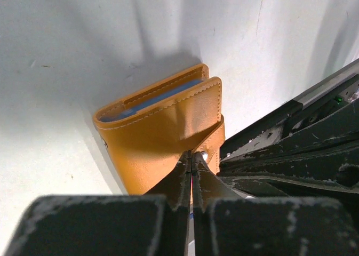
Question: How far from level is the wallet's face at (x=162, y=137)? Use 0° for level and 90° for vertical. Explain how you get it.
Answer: Normal (right, down, forward): (0.54, 0.49, -0.68)
Up: (0.58, 0.51, -0.64)
Result: 4 degrees

